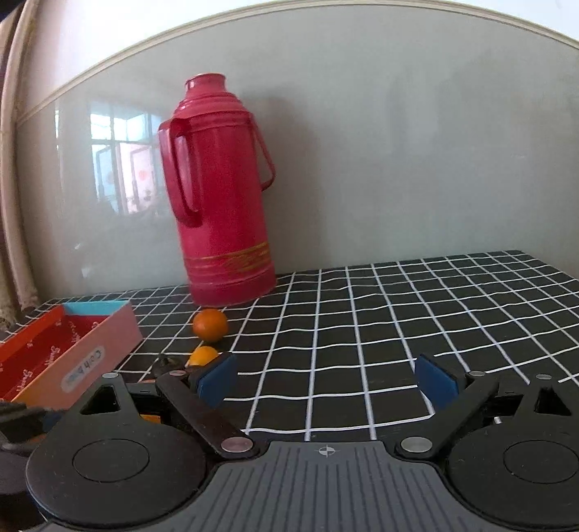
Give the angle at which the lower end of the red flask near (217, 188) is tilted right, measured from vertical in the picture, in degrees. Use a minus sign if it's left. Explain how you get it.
Ends: lower (235, 304); upper (209, 73)
Result: 6
